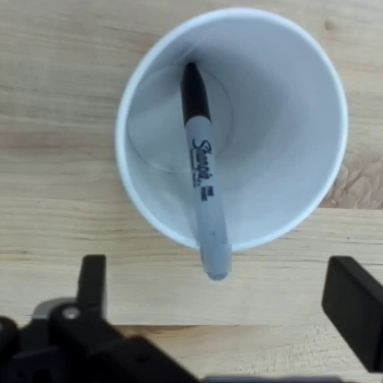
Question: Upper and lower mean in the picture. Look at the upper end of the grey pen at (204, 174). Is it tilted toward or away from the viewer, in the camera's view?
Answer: away

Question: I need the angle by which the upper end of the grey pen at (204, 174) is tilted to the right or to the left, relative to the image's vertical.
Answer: 7 deg left

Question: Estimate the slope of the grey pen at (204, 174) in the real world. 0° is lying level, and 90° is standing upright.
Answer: 55 deg

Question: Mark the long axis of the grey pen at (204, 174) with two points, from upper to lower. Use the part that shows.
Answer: (191, 62) and (217, 280)

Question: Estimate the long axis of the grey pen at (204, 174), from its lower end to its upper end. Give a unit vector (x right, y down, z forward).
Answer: x=-0.07, y=-0.74, z=0.66

